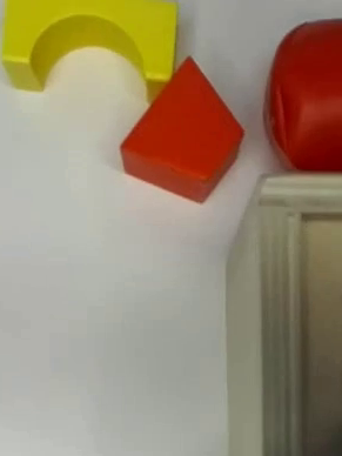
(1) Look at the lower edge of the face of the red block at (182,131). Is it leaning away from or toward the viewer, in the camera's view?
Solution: Toward
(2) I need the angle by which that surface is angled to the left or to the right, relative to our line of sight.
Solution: 1° right
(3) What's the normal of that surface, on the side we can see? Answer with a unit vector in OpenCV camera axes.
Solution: x=0.00, y=-0.16, z=-0.99
